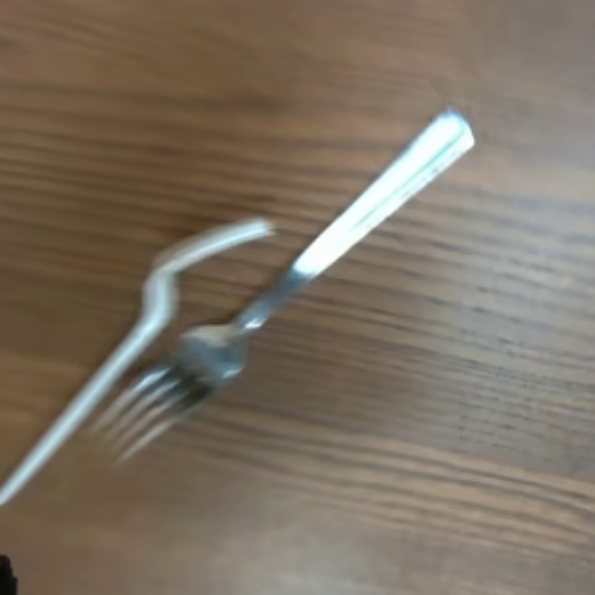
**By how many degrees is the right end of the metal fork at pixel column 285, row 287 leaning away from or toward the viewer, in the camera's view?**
8 degrees toward the viewer

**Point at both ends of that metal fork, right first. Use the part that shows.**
column 465, row 121 and column 108, row 452

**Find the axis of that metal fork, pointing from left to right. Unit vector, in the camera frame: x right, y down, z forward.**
(0.73, -0.67, -0.13)

